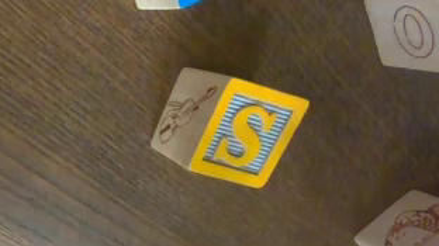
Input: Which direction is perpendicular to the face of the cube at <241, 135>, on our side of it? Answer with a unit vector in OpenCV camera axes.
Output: [0.50, 0.24, -0.83]
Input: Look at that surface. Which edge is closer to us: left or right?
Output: The left edge.
